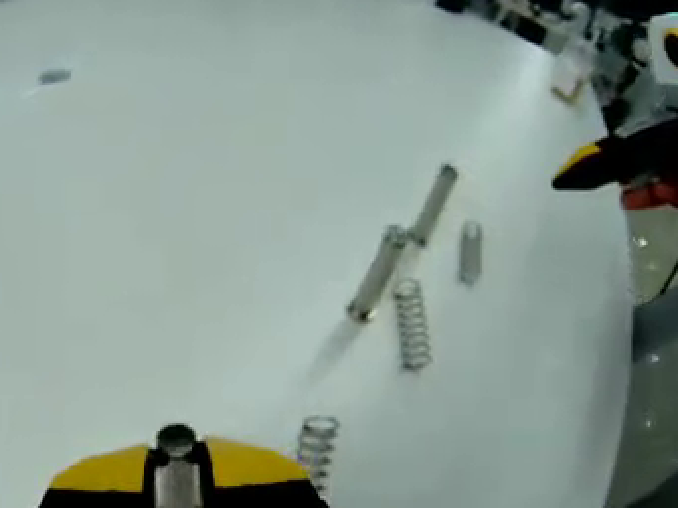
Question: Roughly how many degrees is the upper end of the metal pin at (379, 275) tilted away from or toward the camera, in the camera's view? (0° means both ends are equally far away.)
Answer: toward the camera by 43°

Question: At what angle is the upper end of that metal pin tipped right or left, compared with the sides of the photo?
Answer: right by 27°

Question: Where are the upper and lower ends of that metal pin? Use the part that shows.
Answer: (401, 227) and (354, 321)

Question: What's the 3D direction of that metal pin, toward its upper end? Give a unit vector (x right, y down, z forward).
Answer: (0.27, -0.69, -0.67)

